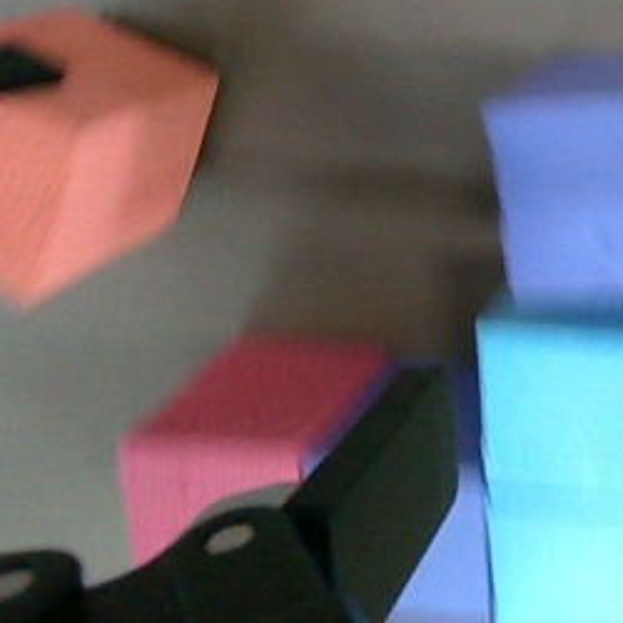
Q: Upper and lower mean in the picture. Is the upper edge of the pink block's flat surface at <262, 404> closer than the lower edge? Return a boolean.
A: False
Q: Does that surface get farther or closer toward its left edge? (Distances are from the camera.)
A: Farther
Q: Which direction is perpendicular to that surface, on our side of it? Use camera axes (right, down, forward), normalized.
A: [-0.09, -0.92, -0.39]
